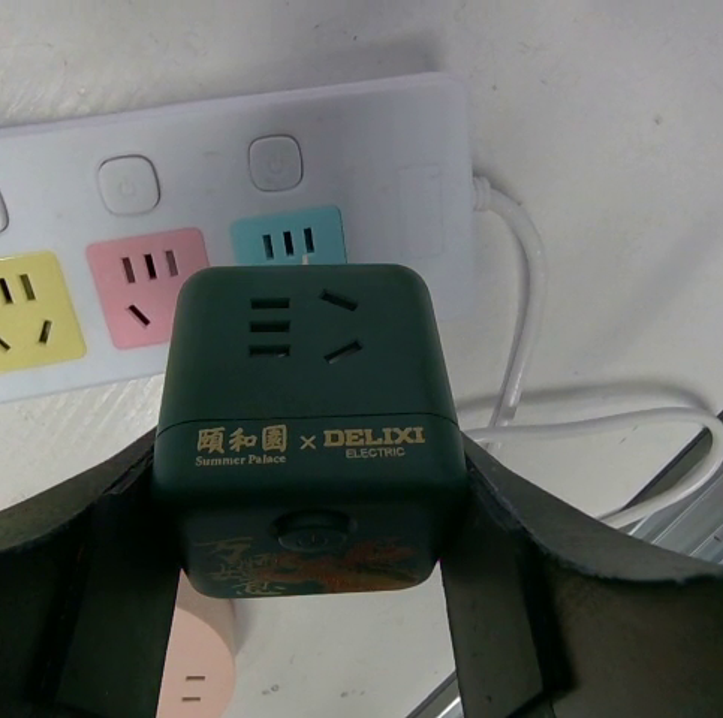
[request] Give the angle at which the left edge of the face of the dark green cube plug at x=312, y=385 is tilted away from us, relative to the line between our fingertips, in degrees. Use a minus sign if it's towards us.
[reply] -1
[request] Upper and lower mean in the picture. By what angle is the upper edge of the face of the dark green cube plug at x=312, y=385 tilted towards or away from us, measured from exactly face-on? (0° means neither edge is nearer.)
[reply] 36 degrees away.
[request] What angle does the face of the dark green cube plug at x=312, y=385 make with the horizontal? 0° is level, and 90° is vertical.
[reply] 62 degrees.
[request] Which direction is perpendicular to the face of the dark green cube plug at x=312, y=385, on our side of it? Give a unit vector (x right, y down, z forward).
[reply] (0.05, -0.62, -0.79)
